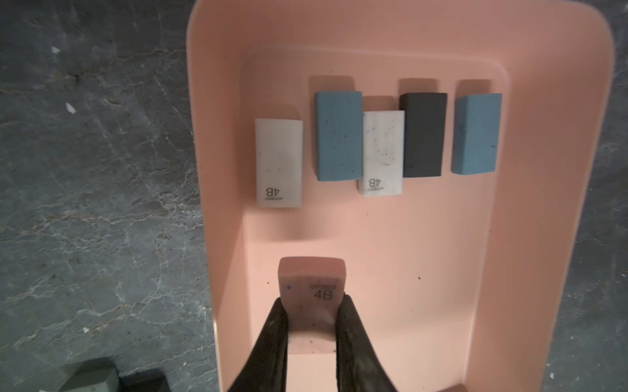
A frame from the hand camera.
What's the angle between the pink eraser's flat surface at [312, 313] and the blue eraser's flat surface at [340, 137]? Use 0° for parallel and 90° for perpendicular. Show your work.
Normal (right, down, forward): x=-0.02, y=0.36, z=-0.93
Other normal: x=0.13, y=0.25, z=-0.96
Result: 11 degrees
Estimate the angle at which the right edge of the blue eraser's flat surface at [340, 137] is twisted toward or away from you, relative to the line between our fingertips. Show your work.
Normal (right, down, forward): x=0.13, y=0.25, z=-0.96
Line between the fingertips: x=1.00, y=0.00, z=0.00
Result: away from me by 7 degrees
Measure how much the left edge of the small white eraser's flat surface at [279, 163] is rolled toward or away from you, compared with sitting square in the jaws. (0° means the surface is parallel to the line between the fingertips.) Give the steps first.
Normal (right, down, forward): x=0.17, y=0.26, z=-0.95
Line between the fingertips: x=1.00, y=0.00, z=0.00
Result: toward me by 10 degrees
